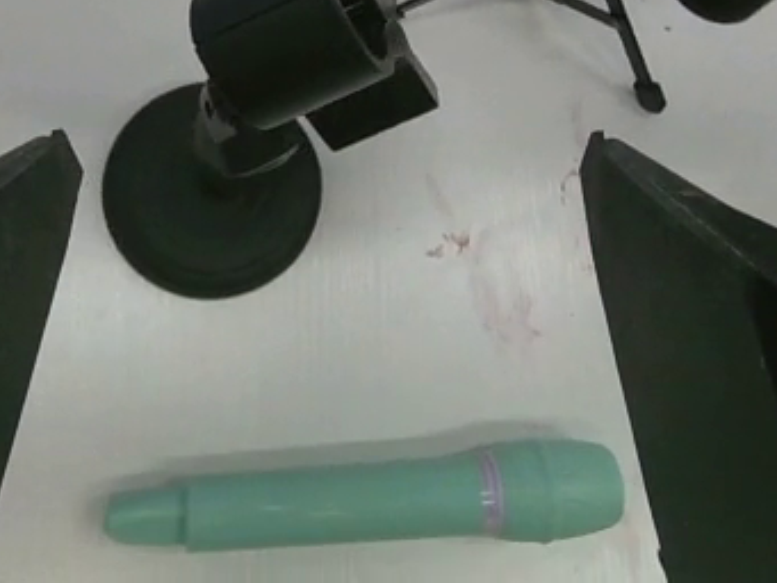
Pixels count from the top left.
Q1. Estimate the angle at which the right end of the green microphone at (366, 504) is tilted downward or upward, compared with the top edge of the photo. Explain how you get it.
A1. Ends: right (622, 485); left (105, 522)
Result: 4 degrees upward

